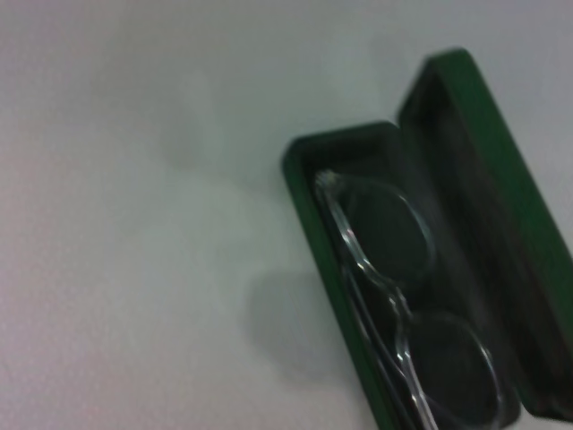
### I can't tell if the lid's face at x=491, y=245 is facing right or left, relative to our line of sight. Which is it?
Left.

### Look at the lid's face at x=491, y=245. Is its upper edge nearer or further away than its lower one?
Nearer.

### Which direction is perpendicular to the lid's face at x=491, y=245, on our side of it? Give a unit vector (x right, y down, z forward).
x=-0.94, y=0.32, z=-0.11

